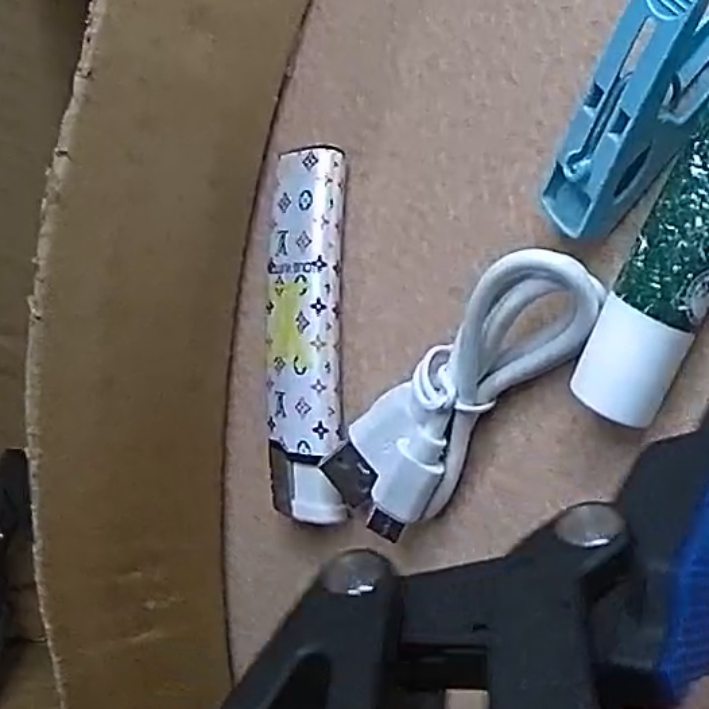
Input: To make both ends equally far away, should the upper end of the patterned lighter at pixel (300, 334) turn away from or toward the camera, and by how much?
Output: turn it 2° toward the camera
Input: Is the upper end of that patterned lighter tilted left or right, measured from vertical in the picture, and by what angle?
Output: 1° right
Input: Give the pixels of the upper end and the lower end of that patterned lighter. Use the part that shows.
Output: (316, 142) and (306, 526)
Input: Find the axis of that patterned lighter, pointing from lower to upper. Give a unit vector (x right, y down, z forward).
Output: [0.05, -1.00, 0.01]
